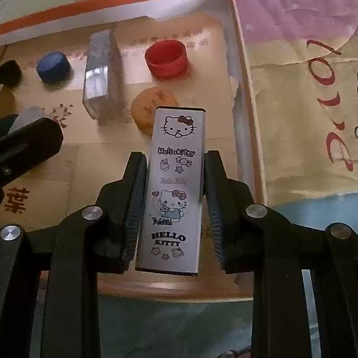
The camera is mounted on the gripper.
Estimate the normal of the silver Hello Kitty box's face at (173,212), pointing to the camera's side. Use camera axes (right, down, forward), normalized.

(-0.09, -0.31, -0.95)

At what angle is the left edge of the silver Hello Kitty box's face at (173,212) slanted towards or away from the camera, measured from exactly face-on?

6 deg away from the camera

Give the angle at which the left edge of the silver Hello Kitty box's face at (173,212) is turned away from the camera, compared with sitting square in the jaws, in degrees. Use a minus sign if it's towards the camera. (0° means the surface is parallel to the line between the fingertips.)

6

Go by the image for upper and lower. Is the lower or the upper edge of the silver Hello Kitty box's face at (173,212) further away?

the upper edge

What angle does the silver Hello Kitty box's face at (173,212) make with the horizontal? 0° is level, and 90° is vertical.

6 deg

